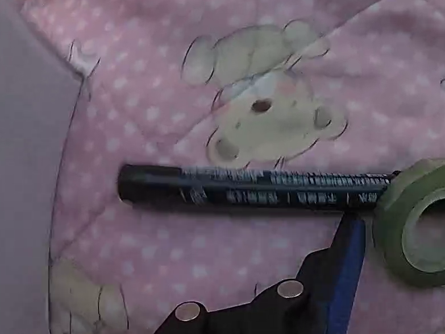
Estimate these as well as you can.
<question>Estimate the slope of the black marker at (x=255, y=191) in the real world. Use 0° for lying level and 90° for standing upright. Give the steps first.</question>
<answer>Ends: left (x=117, y=183); right (x=395, y=192)
Axis, right to left (right, down, forward): (-0.99, -0.03, 0.13)
Up: (-0.16, -0.14, -0.98)
Result: 2°</answer>
